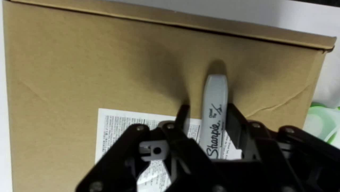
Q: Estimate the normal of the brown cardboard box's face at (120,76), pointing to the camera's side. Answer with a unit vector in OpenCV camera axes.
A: x=0.07, y=0.23, z=-0.97
